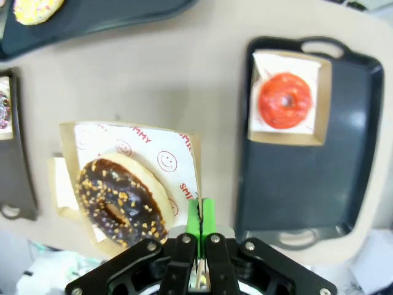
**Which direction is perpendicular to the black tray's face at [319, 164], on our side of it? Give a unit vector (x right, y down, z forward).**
[-0.06, 0.26, -0.96]

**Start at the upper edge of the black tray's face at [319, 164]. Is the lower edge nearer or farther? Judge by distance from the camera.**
farther

